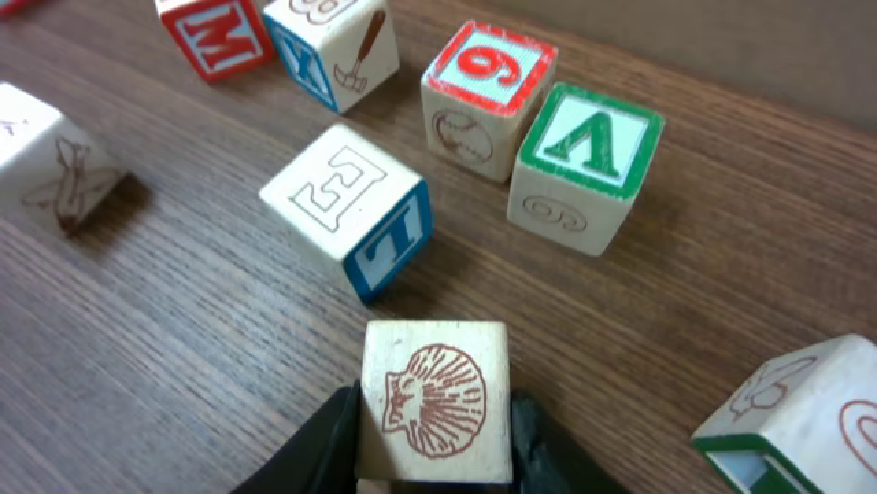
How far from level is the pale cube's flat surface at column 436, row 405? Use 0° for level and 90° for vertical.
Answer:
3 deg
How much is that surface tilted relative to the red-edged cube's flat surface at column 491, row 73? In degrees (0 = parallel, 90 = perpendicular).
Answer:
1 deg
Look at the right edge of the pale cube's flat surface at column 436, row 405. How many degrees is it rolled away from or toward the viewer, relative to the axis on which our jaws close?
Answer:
3 deg toward the viewer
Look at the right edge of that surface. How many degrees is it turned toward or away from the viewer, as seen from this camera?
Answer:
3 deg toward the viewer
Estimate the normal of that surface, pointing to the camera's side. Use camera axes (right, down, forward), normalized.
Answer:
[-0.05, -0.40, -0.92]
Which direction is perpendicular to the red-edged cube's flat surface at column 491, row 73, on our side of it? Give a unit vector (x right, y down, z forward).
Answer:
[-0.05, -0.42, -0.91]
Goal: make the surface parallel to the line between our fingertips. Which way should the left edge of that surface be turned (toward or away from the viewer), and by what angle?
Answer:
Turn it 3 deg toward the viewer
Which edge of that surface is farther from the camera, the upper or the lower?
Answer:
The upper edge
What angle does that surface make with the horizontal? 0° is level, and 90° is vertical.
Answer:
2 deg
